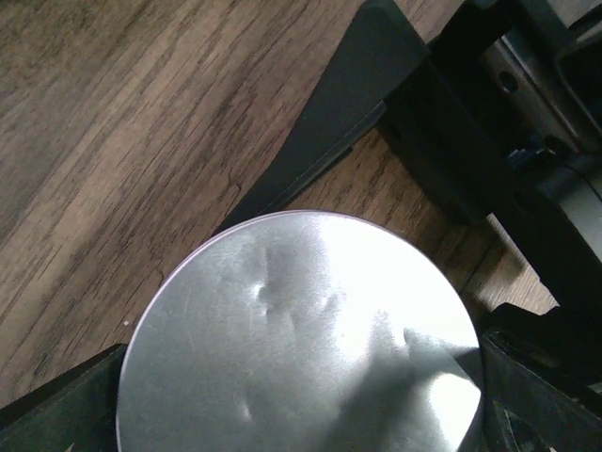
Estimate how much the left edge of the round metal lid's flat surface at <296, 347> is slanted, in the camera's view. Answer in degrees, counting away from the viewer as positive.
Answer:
-5
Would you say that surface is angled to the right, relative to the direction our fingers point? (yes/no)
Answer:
yes
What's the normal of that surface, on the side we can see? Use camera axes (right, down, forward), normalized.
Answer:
(0.10, -0.10, -0.99)
